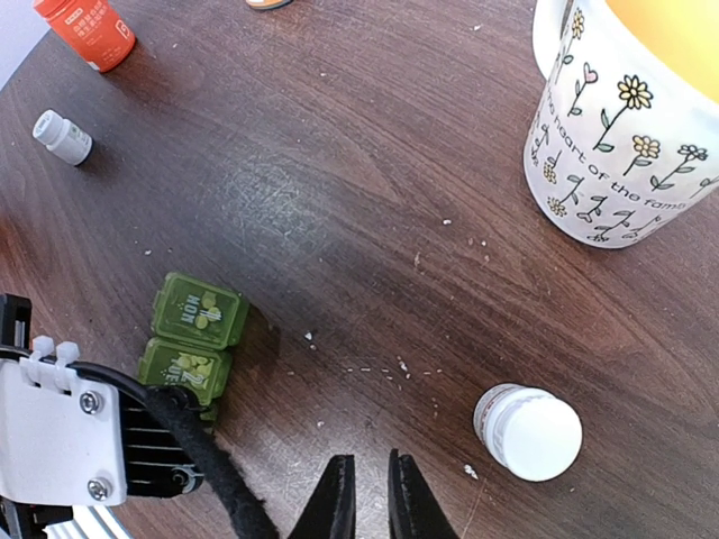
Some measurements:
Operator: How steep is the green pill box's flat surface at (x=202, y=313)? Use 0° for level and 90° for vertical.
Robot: 67°
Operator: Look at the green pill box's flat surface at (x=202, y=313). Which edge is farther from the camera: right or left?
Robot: The right edge
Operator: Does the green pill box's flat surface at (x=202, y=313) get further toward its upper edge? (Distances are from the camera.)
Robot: No
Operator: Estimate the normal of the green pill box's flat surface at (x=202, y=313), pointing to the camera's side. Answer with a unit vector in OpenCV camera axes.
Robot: x=0.80, y=0.14, z=-0.59
